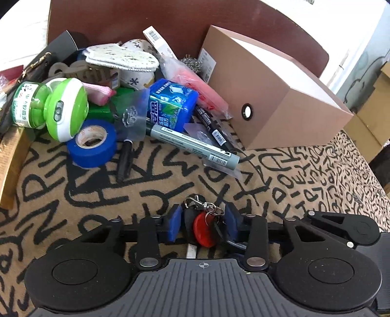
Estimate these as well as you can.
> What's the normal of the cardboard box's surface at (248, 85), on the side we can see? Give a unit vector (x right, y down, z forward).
x=-0.90, y=0.09, z=-0.42
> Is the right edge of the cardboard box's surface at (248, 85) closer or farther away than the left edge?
closer
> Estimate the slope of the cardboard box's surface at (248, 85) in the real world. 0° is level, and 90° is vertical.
88°
